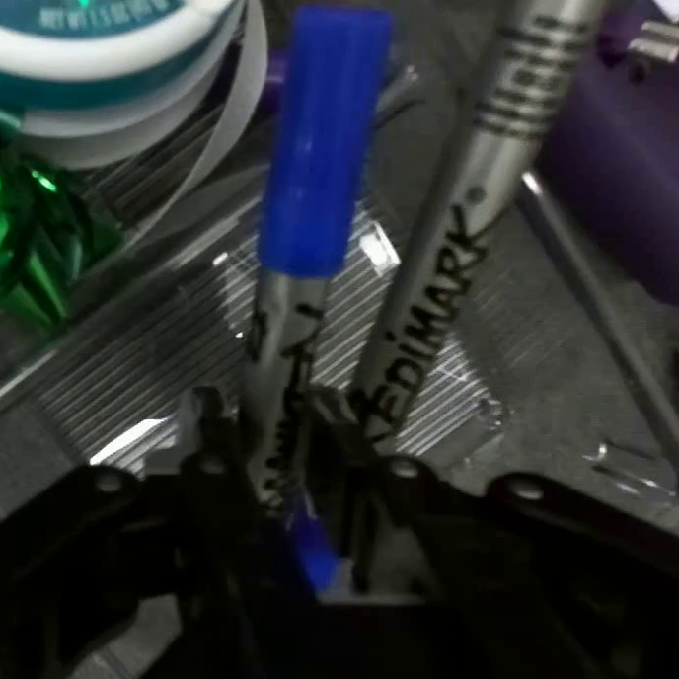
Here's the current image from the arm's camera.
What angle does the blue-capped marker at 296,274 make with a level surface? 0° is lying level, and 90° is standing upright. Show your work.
Ends: lower 252,514; upper 344,8
Axis, upper to lower (right, down, forward): (-0.18, 0.84, 0.51)
Up: (0.36, 0.18, -0.92)
Result: 23°

